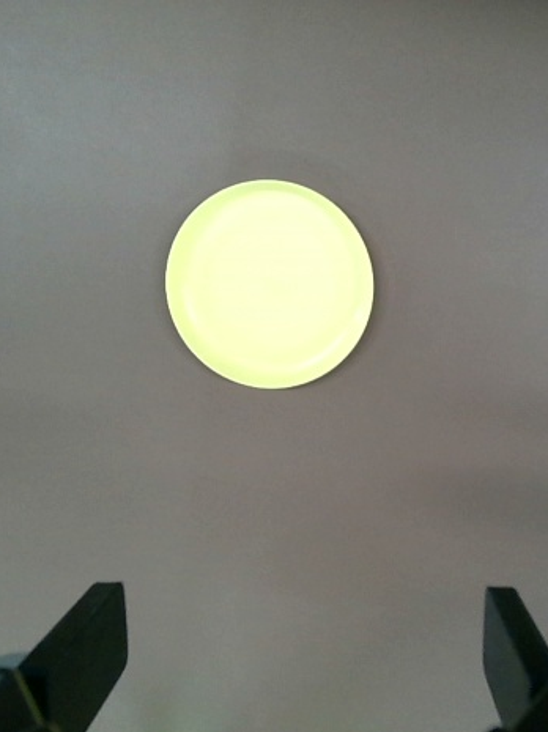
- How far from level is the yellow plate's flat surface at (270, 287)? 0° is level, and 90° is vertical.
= 0 degrees.
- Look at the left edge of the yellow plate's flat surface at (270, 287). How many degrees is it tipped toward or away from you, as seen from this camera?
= Away by 7 degrees.
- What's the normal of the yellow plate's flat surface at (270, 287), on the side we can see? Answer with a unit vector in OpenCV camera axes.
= (-0.11, 0.19, -0.98)
